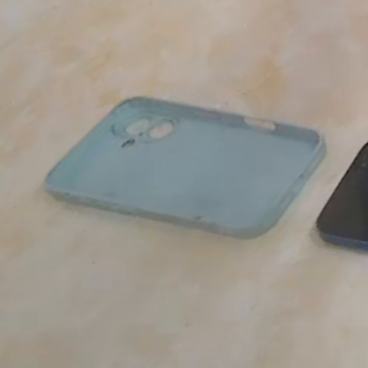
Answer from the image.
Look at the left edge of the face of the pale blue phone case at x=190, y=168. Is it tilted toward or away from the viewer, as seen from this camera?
Away from the viewer
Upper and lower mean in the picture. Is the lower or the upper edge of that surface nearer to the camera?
The lower edge
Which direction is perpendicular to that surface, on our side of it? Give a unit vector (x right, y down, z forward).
x=-0.37, y=-0.67, z=-0.65
